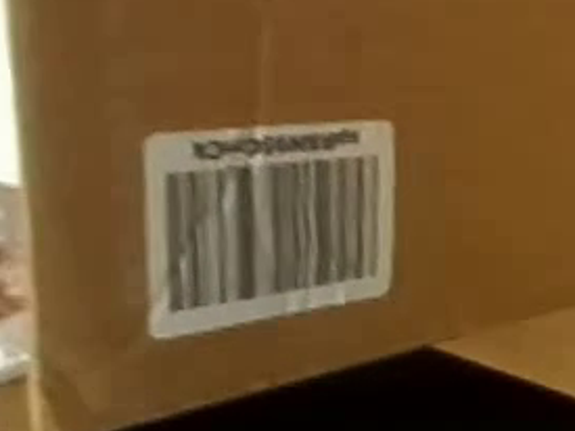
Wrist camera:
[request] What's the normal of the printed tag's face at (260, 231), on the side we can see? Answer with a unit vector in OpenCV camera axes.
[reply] [0.72, 0.19, -0.66]
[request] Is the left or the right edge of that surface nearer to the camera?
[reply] left
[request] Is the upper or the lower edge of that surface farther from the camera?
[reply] lower
